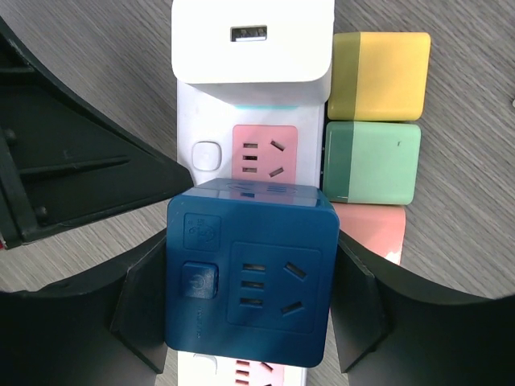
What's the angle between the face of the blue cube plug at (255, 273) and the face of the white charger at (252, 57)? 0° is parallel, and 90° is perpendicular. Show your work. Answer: Normal (right, down, forward): x=-0.09, y=0.14, z=-0.99
Other normal: x=-0.20, y=0.13, z=-0.97
Result: 6 deg
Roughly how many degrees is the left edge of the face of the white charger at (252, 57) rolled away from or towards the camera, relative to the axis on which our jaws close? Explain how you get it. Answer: Normal (right, down, forward): x=-0.20, y=0.13, z=-0.97
Line between the fingertips: x=1.00, y=0.01, z=0.00
Result: away by 11 deg
